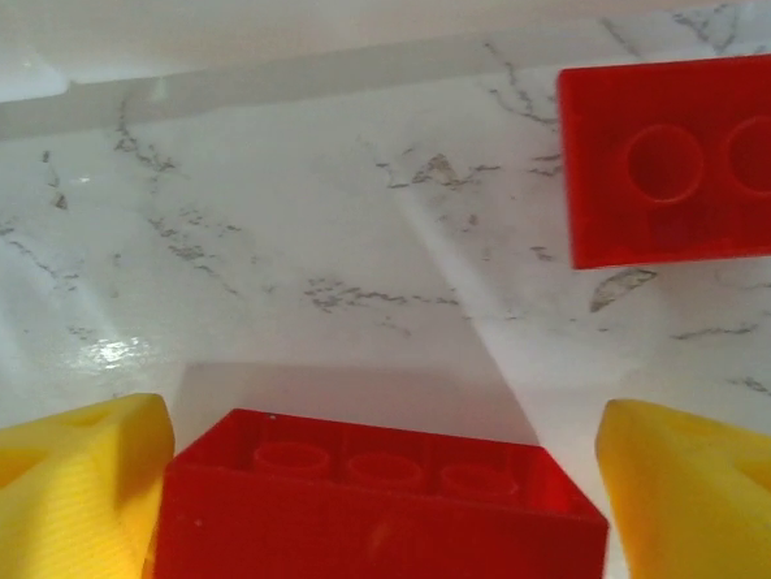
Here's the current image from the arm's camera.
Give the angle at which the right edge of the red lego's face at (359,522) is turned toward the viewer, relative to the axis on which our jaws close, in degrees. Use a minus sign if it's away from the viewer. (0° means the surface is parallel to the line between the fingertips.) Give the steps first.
Normal (right, down, forward): [-0.01, -0.02, -1.00]
Line between the fingertips: [1.00, 0.01, 0.00]
Result: 0
